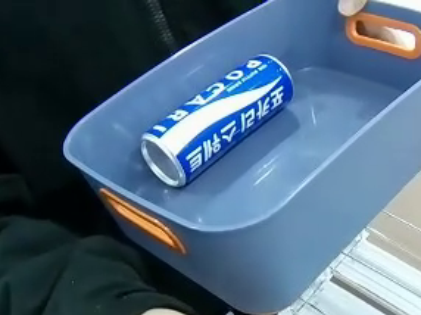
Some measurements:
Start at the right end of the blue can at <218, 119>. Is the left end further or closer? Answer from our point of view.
Closer
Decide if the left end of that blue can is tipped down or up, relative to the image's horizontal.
Down
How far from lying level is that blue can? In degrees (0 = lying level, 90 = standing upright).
0°
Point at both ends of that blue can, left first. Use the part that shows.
<154, 175> and <285, 67>
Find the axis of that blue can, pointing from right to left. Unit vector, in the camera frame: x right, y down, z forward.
(-0.69, 0.61, -0.39)
